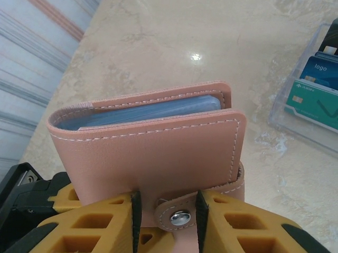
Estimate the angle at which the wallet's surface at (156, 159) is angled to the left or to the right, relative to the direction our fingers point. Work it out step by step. Normal (right, down, forward): (0.07, 0.55, -0.83)
Fingers: (0.01, -0.46, 0.89)
Result: To the right by 4 deg
